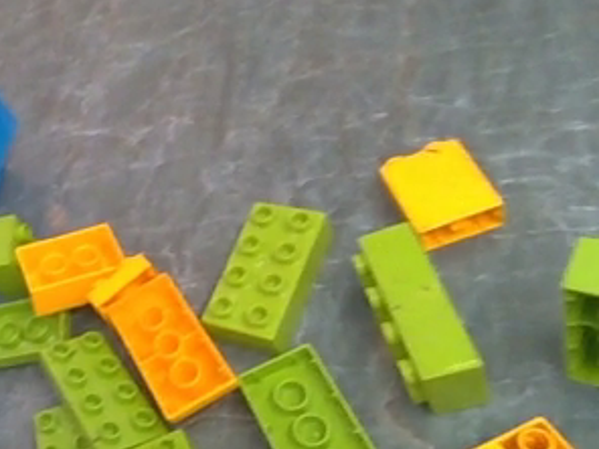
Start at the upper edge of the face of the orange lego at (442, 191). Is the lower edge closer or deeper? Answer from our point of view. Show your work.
Normal (right, down, forward): [-0.21, -0.54, -0.81]
Result: Closer
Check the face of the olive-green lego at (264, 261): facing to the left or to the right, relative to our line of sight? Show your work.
Normal (right, down, forward): [-0.22, -0.55, -0.80]
Result: Left
